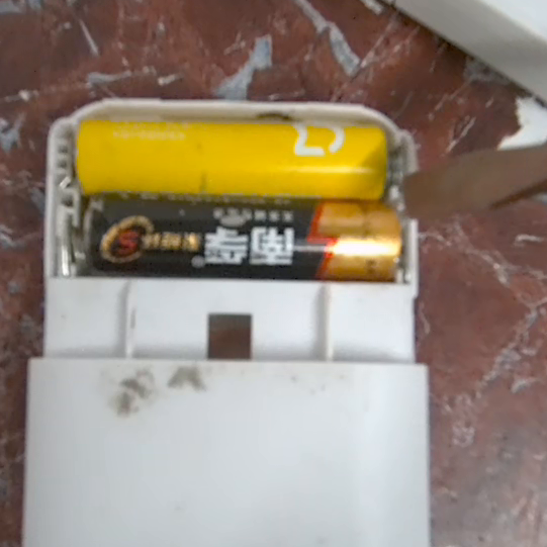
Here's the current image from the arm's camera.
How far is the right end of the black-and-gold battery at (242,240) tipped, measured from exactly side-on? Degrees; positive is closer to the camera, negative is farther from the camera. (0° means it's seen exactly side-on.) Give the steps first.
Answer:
Ends: right (402,243); left (84,237)
Axis, left to right (right, down, forward): [1.00, 0.02, 0.08]
Result: -2
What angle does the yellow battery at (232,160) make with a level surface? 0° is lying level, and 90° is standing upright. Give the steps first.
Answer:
Ends: right (388,163); left (76,157)
Axis, left to right (right, down, forward): [1.00, 0.02, 0.06]
Up: [0.11, -0.15, -0.98]
Result: 3°
